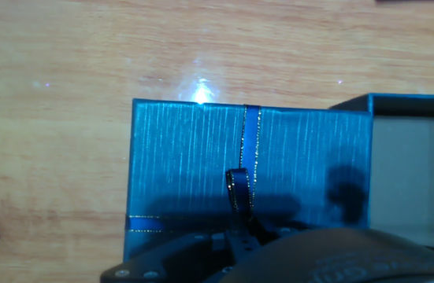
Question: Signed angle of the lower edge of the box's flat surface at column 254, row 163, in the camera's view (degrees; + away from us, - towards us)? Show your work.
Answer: Normal (right, down, forward): [0.13, 0.03, -0.99]
Result: 5

